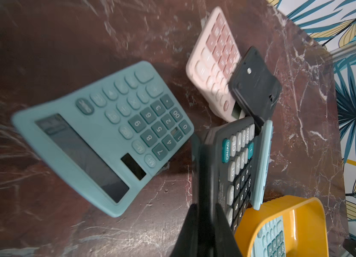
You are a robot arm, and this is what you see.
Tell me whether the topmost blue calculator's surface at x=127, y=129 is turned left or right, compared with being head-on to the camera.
right

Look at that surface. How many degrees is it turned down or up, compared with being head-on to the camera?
up by 10°

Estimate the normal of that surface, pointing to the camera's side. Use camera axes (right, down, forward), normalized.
[0.47, -0.17, -0.87]

